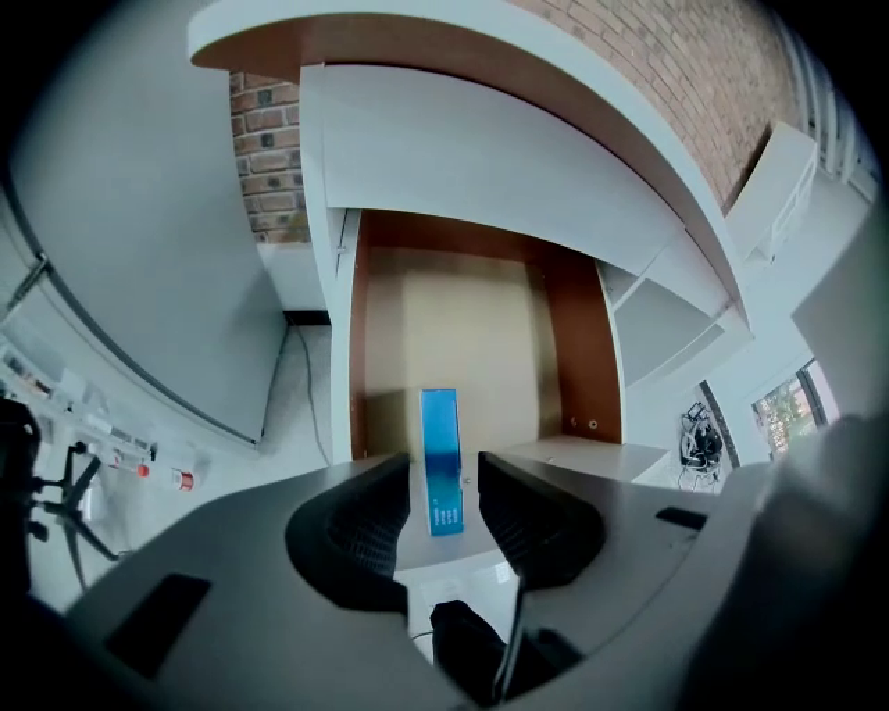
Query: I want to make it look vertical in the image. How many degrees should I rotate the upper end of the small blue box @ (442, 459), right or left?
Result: Turn it 4 deg right
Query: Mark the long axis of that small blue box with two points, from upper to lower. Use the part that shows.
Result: (437, 388) and (448, 536)
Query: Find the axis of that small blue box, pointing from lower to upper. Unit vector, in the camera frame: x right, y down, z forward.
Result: (-0.07, -0.98, 0.16)
